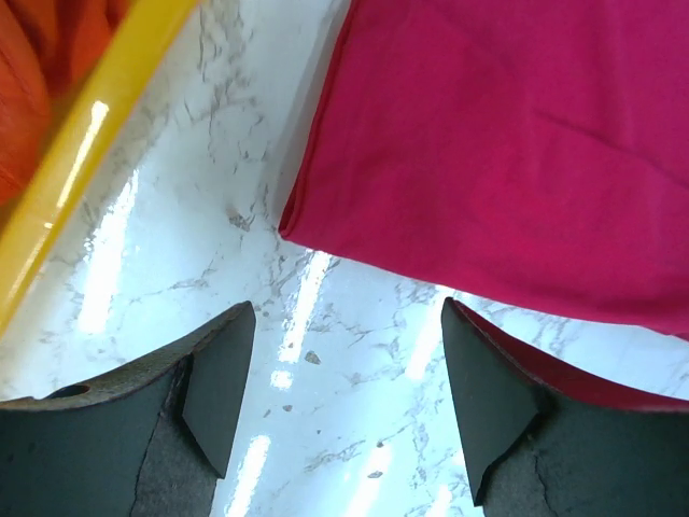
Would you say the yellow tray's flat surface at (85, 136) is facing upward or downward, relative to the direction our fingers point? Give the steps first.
Normal (right, down, forward): [0.29, 0.31, -0.90]
Fingers: [0.01, -0.77, 0.64]
Result: up

